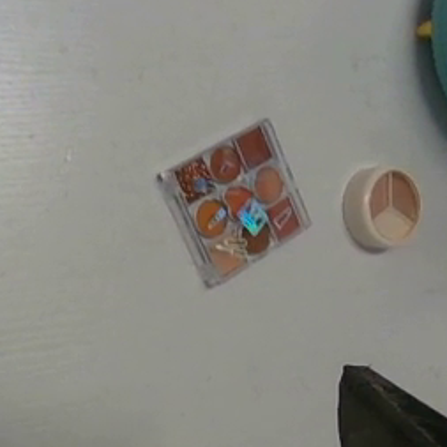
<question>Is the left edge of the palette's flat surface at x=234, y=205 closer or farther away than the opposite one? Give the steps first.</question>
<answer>Normal (right, down, forward): x=0.54, y=-0.03, z=-0.84
Result: Closer.</answer>
